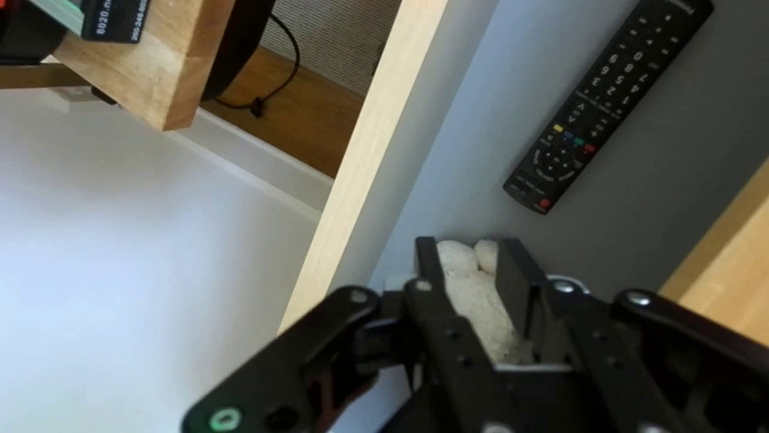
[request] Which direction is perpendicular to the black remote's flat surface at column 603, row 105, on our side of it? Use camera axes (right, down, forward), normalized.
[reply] (-0.37, 0.26, -0.89)
